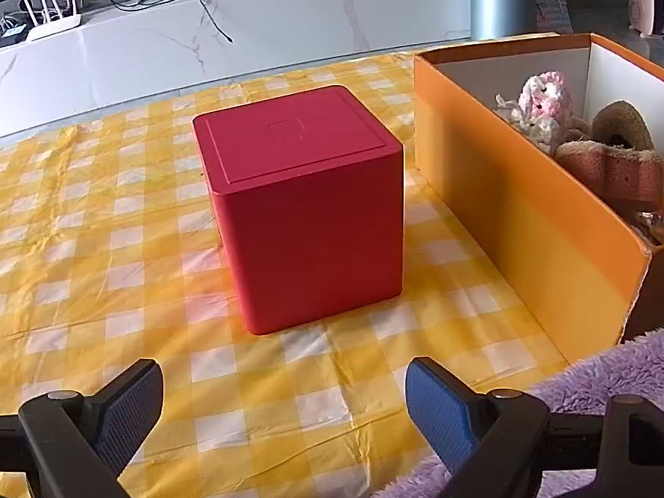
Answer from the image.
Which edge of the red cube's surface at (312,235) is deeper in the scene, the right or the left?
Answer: The right edge.
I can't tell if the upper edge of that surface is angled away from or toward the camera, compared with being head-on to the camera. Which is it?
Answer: Toward.
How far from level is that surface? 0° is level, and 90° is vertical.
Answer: 89 degrees.
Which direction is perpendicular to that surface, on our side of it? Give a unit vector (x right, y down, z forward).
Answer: x=0.32, y=0.57, z=-0.76
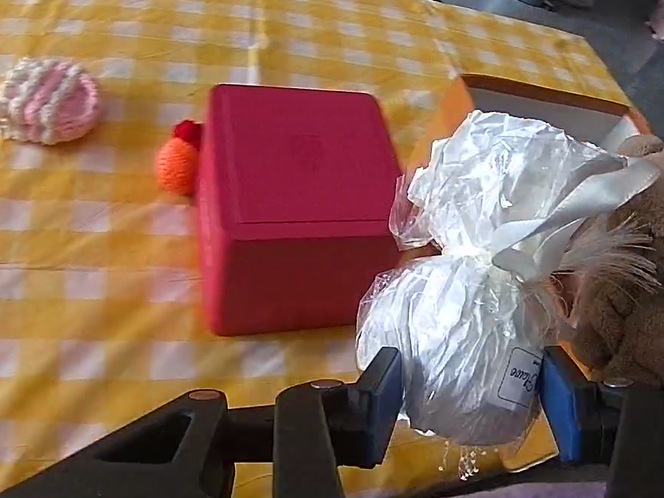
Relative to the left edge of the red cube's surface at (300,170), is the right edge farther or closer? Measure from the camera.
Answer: Farther.
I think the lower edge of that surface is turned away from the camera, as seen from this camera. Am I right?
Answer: No.
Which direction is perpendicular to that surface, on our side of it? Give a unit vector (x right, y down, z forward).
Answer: x=0.25, y=-0.53, z=-0.81
